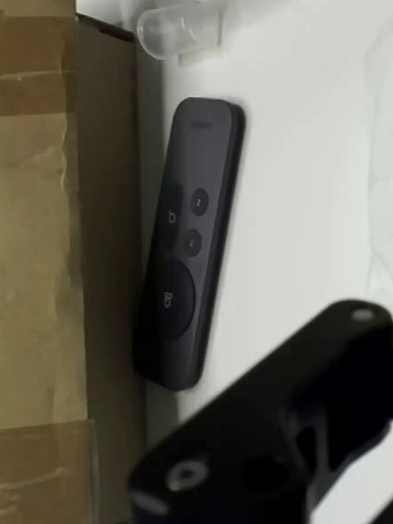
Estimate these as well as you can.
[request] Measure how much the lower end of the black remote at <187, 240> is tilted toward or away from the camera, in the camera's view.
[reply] 6° away
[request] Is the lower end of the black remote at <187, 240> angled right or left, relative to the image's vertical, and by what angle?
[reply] 9° left
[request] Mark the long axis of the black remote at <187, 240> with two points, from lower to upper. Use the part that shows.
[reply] <163, 389> and <211, 98>
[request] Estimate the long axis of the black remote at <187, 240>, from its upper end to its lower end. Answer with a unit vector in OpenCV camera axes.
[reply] x=-0.14, y=0.98, z=0.13
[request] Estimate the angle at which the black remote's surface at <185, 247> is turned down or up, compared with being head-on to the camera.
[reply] 5° up
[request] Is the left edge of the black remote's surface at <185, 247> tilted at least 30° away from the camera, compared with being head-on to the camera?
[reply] Yes
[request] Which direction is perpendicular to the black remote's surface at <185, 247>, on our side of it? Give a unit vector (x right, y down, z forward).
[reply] x=-0.78, y=-0.03, z=-0.63
